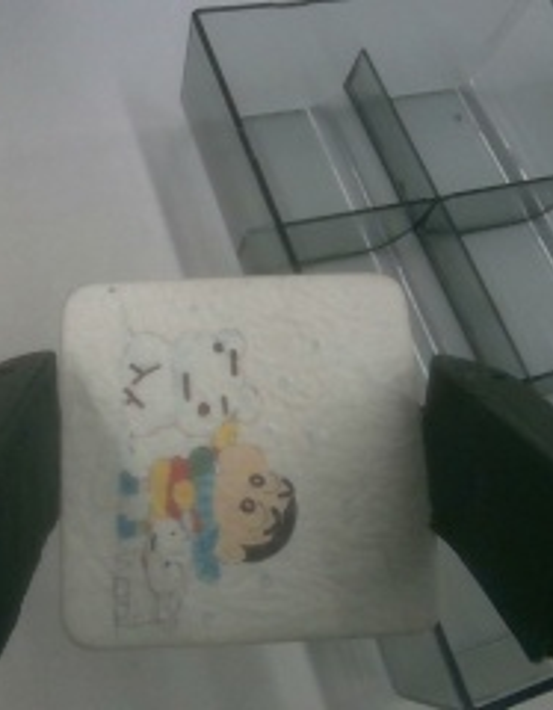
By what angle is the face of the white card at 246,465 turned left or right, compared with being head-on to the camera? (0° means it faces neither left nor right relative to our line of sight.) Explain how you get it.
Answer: Normal (right, down, forward): x=0.15, y=-0.20, z=-0.97
Result: 6 degrees right
